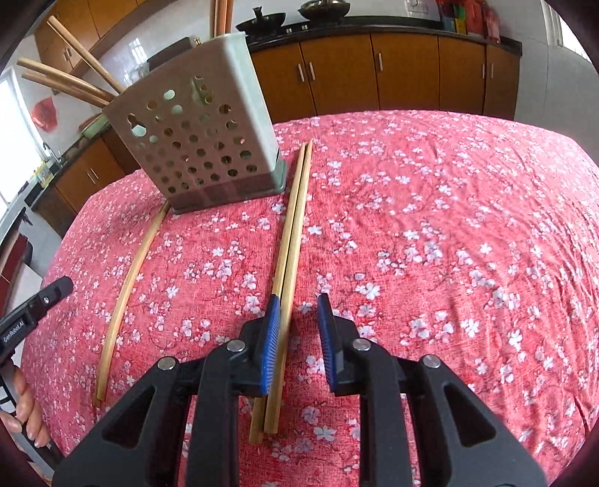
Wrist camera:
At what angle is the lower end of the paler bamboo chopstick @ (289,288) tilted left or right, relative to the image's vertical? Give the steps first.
Ends: lower (270,434); upper (309,140)
Result: left by 8 degrees

